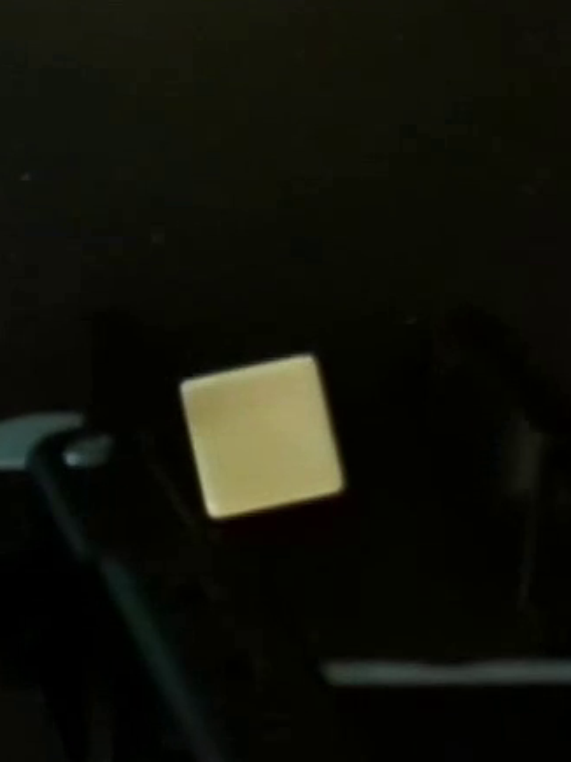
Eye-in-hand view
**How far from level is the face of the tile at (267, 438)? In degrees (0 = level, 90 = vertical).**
1 degree.

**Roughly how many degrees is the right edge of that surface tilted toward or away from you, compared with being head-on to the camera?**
7 degrees away.

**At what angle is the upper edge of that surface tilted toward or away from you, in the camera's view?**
5 degrees toward.

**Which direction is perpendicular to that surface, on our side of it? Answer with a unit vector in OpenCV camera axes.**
(0.14, 0.05, -0.99)

